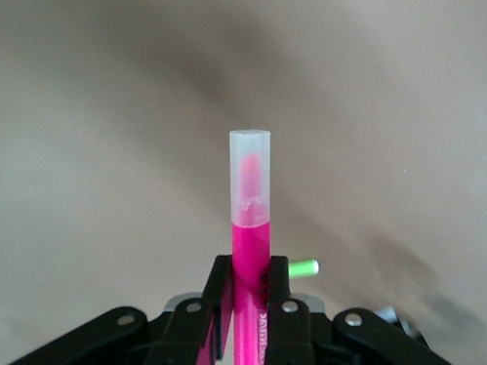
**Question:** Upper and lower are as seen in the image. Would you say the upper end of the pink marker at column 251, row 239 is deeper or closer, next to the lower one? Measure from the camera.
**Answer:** Closer.

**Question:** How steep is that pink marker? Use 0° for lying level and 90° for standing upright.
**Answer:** 31°.

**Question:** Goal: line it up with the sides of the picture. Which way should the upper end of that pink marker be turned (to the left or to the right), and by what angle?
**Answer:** 0°.

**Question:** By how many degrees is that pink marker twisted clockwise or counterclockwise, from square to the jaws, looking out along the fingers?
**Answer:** CW by 1°.

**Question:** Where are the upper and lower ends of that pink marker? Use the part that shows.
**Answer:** column 251, row 130 and column 251, row 364

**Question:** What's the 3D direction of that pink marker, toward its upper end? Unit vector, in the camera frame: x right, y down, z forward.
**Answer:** (0.00, -0.99, -0.13)

